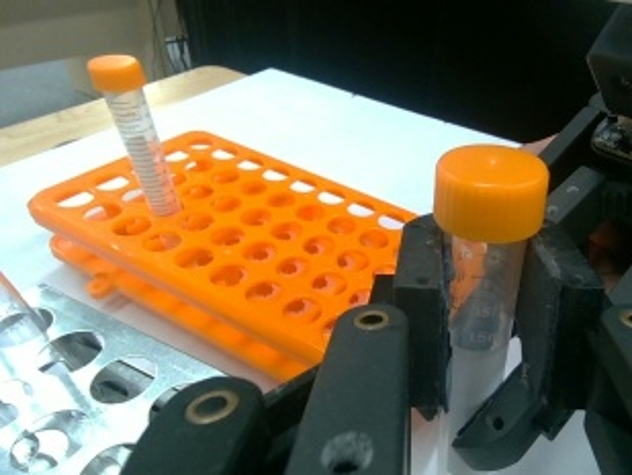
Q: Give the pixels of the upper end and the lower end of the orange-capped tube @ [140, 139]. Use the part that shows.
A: [111, 55] and [166, 214]
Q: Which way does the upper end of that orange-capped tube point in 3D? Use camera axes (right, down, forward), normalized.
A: x=-0.07, y=-0.78, z=-0.62
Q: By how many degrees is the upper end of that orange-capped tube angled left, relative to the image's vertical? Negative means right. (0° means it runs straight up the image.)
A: 19
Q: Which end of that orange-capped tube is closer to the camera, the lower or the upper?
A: the upper end
